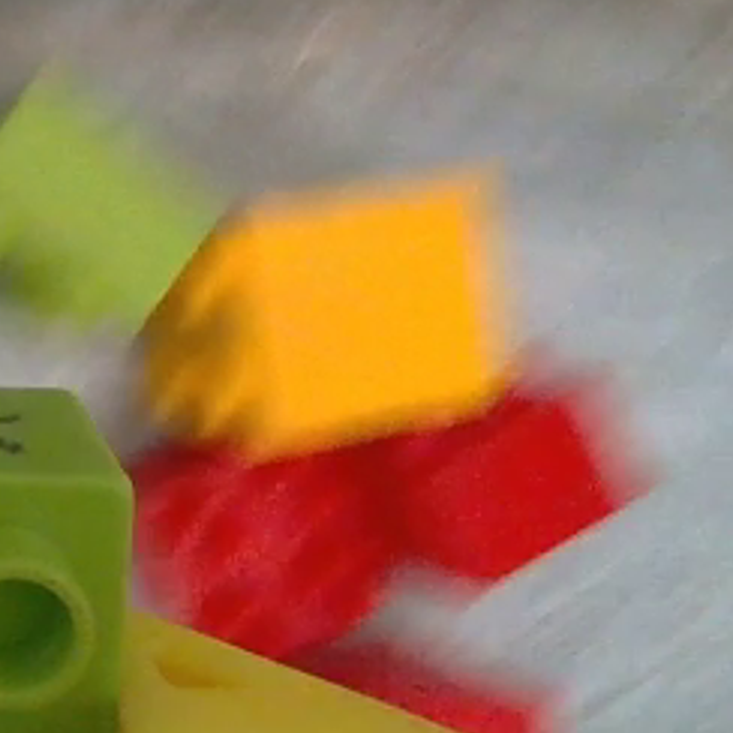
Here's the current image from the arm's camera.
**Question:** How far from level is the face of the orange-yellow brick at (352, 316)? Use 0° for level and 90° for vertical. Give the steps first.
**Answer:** Normal (right, down, forward): (0.55, 0.06, -0.83)
Up: (0.55, 0.05, -0.83)
Result: 0°

